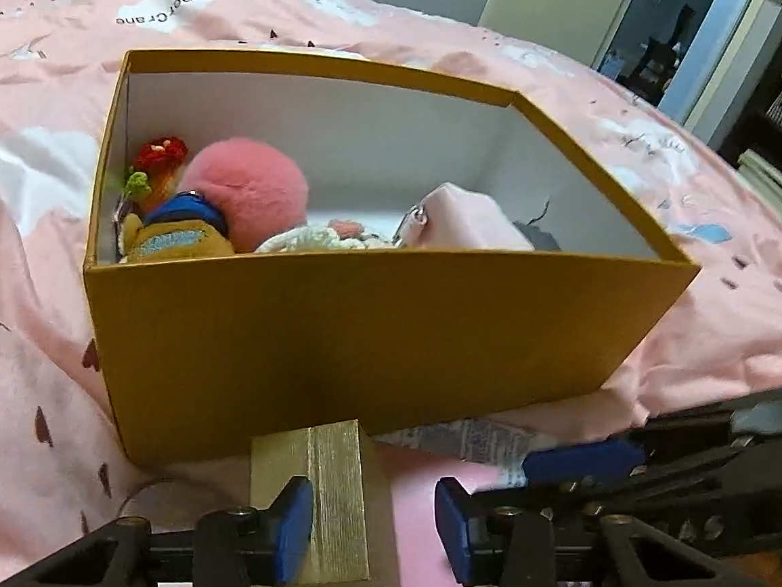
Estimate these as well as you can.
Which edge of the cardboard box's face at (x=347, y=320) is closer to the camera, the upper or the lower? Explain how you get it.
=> Normal (right, down, forward): x=0.35, y=0.68, z=-0.64
Result: Upper
